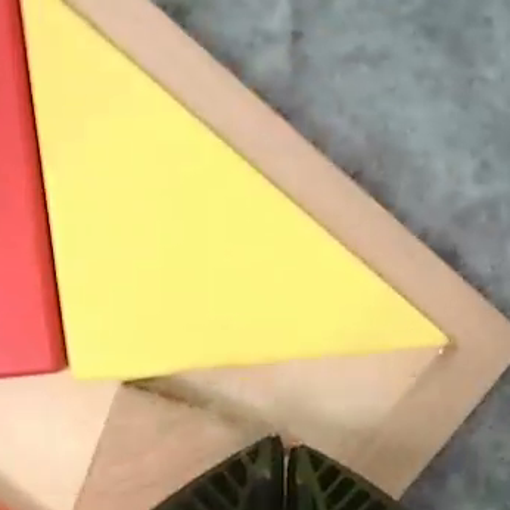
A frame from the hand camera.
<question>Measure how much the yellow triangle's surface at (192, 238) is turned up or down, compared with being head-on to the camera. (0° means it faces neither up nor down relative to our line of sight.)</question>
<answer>up by 3 degrees</answer>
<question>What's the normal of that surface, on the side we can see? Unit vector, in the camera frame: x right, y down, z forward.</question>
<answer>(0.02, -0.02, -1.00)</answer>
